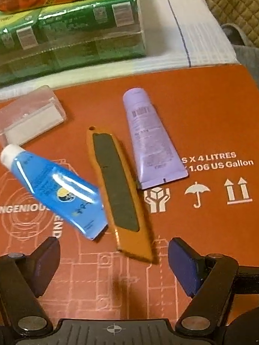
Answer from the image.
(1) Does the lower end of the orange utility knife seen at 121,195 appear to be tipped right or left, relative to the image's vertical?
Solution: Right.
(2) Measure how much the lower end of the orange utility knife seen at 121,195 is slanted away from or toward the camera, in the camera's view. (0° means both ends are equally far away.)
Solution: 32° toward the camera.
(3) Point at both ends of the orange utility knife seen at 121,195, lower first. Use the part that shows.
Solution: 144,265 and 98,124
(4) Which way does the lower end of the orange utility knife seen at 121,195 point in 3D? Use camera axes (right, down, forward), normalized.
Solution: (0.28, 0.79, -0.55)
